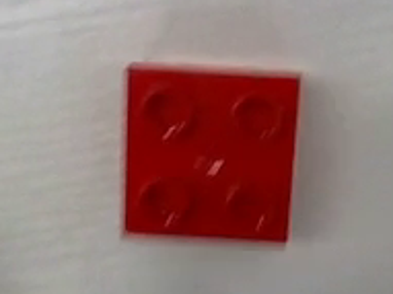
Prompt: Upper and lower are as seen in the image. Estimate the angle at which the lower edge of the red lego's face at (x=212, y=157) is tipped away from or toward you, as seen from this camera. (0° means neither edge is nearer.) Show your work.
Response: Normal (right, down, forward): x=-0.06, y=0.07, z=-1.00
Result: Away by 5 degrees.

